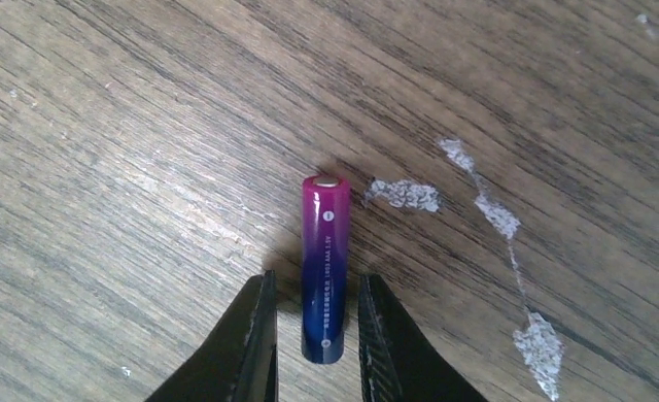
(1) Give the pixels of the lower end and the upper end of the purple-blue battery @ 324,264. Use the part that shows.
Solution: 321,363 and 327,175
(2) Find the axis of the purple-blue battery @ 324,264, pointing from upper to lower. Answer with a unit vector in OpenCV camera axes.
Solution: [-0.03, 0.93, 0.36]
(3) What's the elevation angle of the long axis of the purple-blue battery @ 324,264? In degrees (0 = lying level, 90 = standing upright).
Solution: 0°
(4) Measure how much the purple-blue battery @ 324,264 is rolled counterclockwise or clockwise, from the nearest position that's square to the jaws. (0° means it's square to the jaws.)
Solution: 2° clockwise
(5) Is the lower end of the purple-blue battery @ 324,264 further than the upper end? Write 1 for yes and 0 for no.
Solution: 1
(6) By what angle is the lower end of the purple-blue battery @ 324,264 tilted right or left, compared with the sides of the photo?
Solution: 2° left
